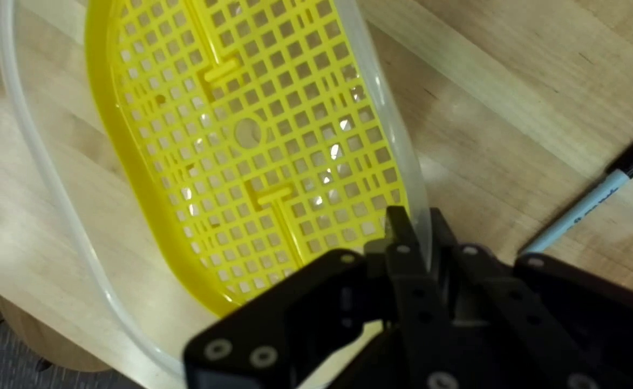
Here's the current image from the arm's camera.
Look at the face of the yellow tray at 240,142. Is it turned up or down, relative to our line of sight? Down
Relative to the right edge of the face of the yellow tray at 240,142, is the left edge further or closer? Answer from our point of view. Further
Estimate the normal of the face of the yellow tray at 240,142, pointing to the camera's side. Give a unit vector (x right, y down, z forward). x=-0.35, y=0.26, z=-0.90
